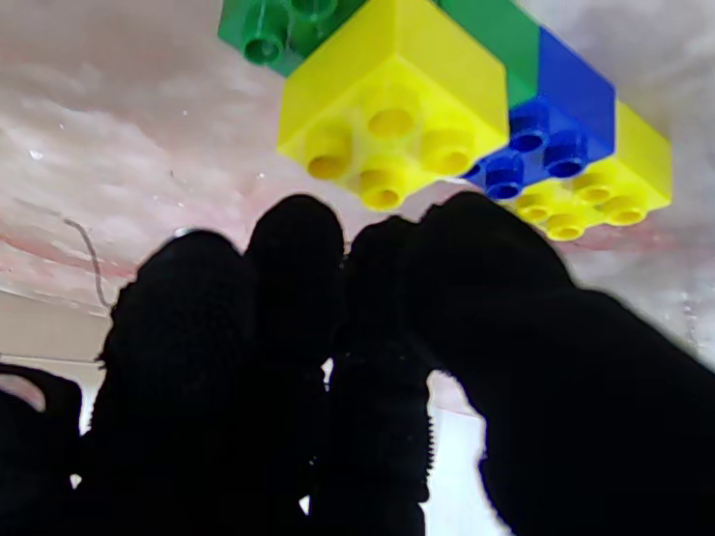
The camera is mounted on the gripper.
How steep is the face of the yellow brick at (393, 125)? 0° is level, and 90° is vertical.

18°.

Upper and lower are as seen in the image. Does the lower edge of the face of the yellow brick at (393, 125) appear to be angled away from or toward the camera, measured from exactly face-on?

Away from the camera.

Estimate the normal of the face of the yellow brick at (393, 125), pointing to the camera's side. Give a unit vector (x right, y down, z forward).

[0.04, 0.79, -0.62]

